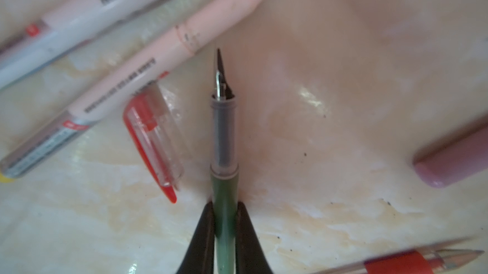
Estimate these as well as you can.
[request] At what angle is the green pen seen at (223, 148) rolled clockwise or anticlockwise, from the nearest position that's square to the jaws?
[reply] anticlockwise by 1 degree
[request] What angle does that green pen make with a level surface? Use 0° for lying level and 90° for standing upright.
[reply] 8 degrees
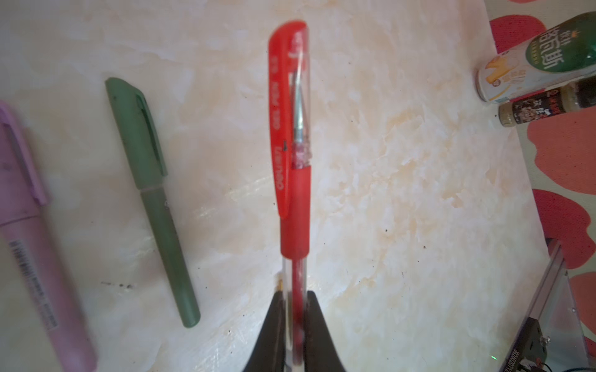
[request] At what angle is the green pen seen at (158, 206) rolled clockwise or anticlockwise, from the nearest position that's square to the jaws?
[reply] anticlockwise by 15 degrees
